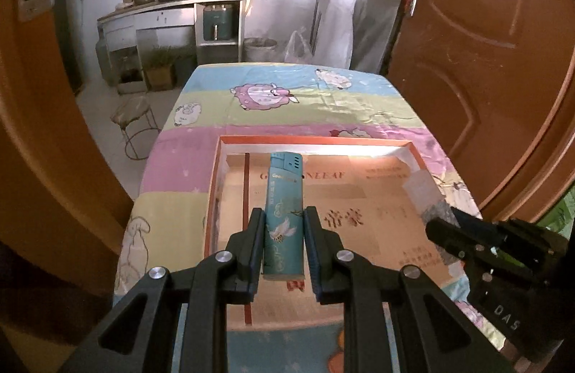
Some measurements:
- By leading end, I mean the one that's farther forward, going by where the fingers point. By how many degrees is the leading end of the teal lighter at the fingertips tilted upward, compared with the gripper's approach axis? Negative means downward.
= 37
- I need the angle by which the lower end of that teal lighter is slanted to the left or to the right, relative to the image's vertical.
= Left by 1°
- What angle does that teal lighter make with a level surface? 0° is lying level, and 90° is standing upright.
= 7°
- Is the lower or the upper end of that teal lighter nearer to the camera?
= Lower
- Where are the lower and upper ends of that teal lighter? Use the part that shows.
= 283,281 and 286,151
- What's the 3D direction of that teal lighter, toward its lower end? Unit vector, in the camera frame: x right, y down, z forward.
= (-0.01, 0.87, -0.50)
